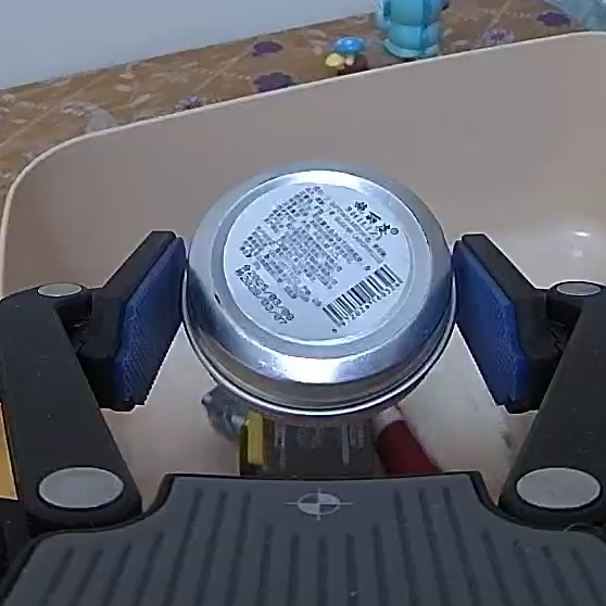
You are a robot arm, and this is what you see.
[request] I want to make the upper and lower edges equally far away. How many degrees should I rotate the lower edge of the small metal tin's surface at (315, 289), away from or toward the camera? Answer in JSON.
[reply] {"turn": "away", "degrees": 19}
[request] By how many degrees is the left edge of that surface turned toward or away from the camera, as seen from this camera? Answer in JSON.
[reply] {"direction": "away", "degrees": 1}
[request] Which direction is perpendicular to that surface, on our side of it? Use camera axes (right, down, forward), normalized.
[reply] x=-0.04, y=-0.31, z=-0.95
